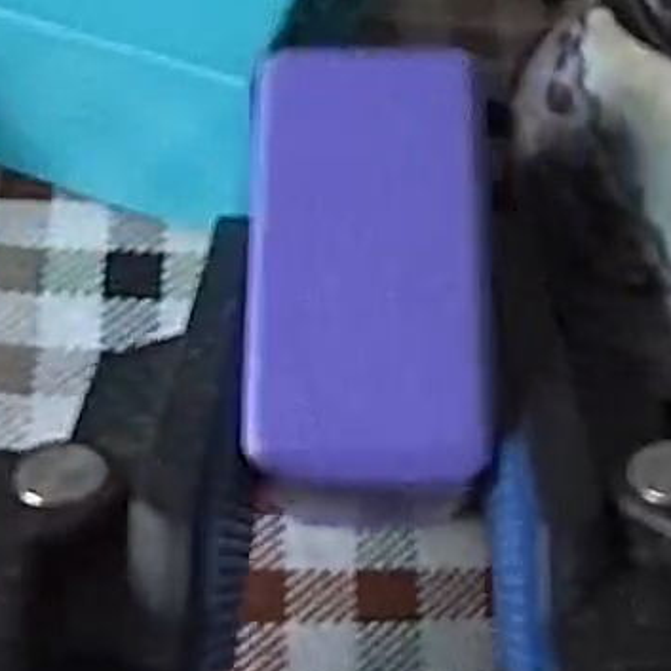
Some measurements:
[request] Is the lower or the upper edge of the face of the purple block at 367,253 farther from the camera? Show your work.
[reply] Normal (right, down, forward): (-0.04, -0.18, -0.98)
Result: the upper edge
